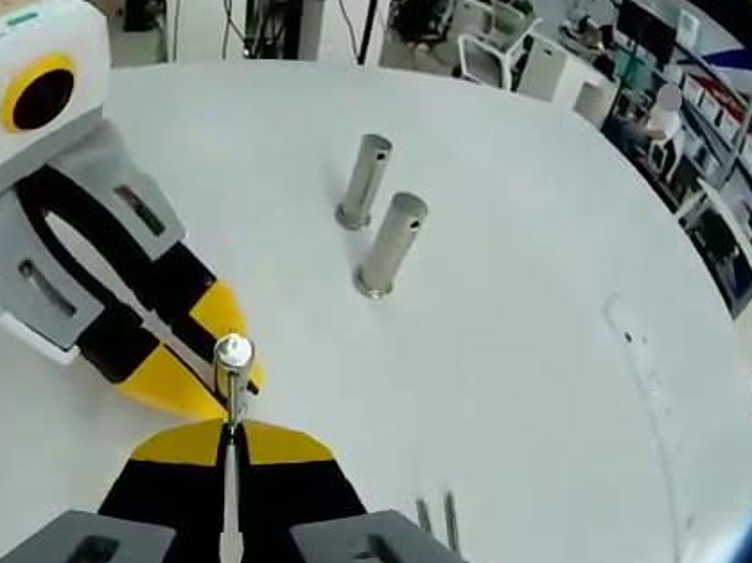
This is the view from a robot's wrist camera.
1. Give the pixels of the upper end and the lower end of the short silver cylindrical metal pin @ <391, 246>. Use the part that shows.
<415, 196> and <365, 295>
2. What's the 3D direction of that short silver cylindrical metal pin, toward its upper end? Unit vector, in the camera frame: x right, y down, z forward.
x=0.34, y=-0.61, z=-0.71
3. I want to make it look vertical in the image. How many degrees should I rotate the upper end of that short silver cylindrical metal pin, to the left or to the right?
Turn it to the left by 26 degrees.
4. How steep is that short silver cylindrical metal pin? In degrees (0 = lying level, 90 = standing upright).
89 degrees.
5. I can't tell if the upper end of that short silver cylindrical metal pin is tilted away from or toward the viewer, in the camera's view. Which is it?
Toward the viewer.
